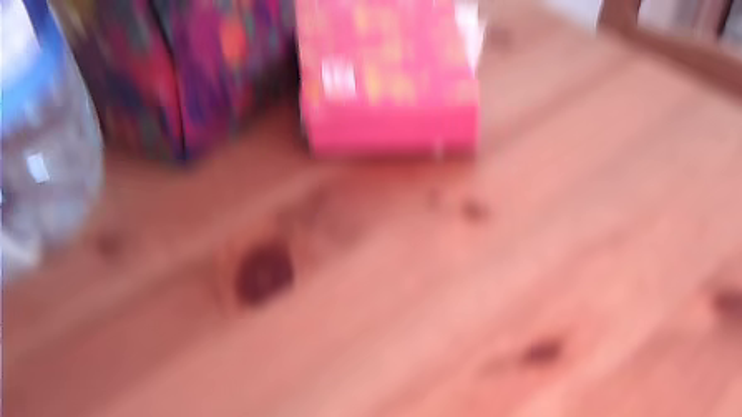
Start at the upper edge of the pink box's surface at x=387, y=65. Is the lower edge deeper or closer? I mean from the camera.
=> closer
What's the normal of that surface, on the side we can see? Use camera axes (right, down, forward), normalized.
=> x=-0.05, y=-0.75, z=-0.66
